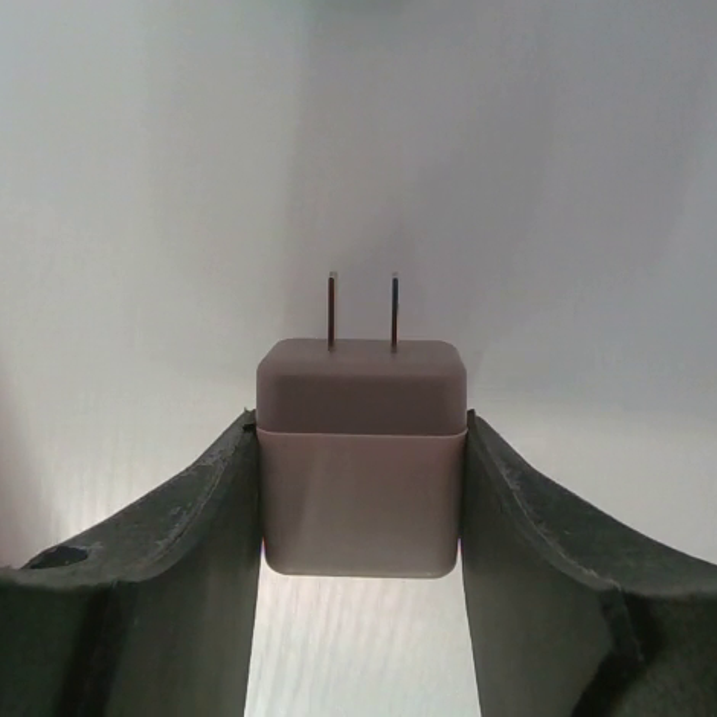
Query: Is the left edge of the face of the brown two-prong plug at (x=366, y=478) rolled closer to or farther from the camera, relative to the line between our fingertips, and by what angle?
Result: Farther from the camera by 1°.
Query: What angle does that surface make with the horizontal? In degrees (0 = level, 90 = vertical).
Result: 1°.
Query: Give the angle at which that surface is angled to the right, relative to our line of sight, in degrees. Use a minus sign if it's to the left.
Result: -2
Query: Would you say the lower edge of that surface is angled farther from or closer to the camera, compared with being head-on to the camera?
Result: Farther from the camera.
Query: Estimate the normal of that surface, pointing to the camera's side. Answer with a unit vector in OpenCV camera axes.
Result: x=-0.04, y=0.24, z=-0.97
